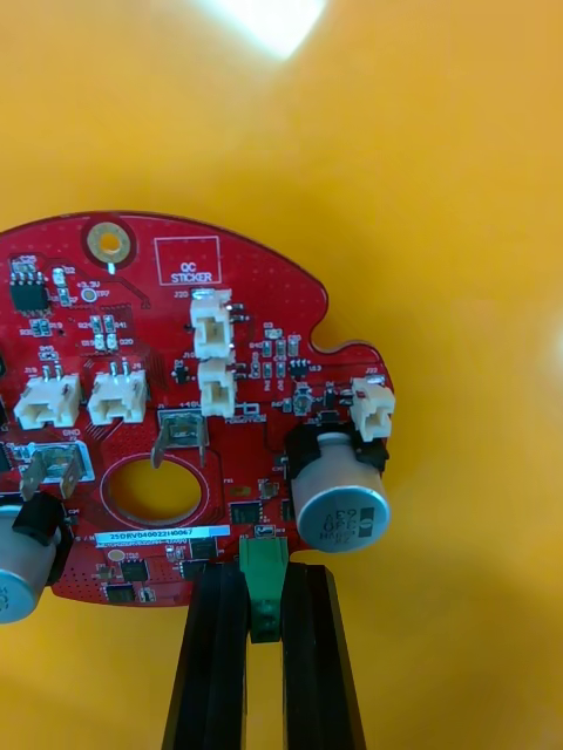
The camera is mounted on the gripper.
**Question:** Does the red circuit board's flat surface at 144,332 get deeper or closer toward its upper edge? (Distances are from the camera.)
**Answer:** closer

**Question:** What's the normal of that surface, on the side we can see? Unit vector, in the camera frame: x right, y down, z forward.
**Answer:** x=0.08, y=0.49, z=-0.87

